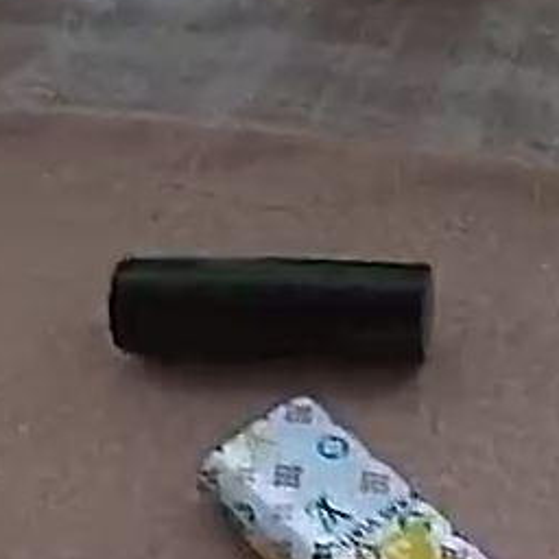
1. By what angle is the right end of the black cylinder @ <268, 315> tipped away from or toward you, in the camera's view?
Toward by 14 deg.
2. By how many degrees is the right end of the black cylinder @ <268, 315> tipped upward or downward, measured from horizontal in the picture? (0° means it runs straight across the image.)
Down by 2 deg.
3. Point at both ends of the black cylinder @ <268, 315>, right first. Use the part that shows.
<431, 325> and <105, 311>
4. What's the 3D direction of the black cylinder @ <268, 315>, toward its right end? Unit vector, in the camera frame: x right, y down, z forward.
(0.97, 0.03, -0.23)
